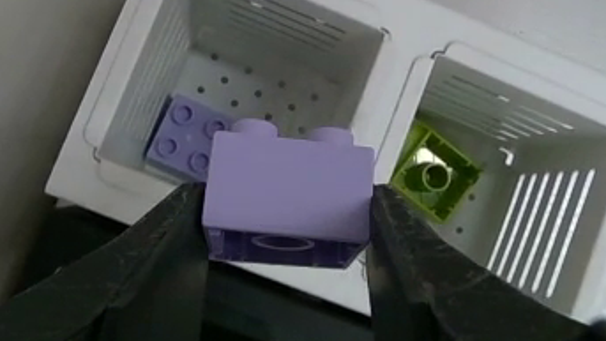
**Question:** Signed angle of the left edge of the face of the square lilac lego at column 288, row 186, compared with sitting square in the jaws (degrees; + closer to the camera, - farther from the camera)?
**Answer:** 2

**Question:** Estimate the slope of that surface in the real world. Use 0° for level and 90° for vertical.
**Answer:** 17 degrees

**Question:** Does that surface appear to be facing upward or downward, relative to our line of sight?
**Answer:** upward

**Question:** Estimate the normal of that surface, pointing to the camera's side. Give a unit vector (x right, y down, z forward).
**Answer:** (0.02, -0.33, -0.94)

